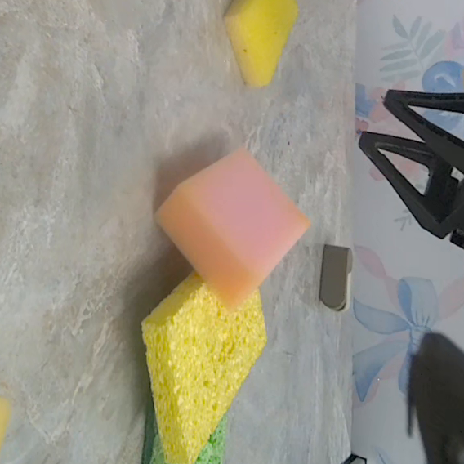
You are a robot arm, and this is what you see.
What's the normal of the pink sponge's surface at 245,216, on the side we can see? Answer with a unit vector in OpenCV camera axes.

[0.62, -0.55, -0.55]

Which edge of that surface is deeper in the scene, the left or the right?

the right edge

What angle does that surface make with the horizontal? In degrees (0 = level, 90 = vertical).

41°

